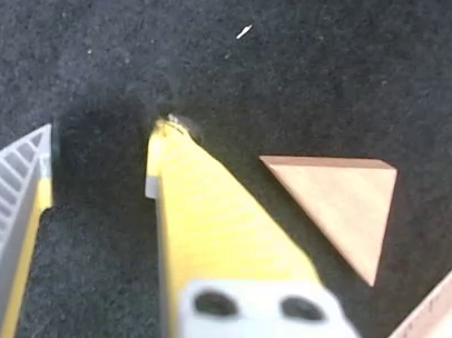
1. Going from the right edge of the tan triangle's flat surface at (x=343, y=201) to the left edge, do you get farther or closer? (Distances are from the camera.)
closer
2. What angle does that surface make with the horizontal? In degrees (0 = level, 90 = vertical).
4°
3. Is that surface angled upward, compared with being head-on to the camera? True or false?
false
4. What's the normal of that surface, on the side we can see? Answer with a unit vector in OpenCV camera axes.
x=0.24, y=0.41, z=-0.88
